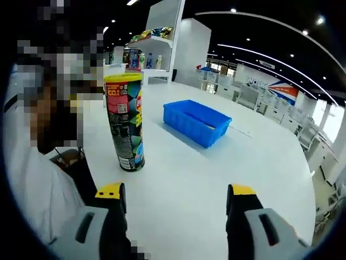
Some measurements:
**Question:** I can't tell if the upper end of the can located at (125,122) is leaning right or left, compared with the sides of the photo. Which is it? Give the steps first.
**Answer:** Ends: upper (122,73); lower (136,170)
Result: Left.

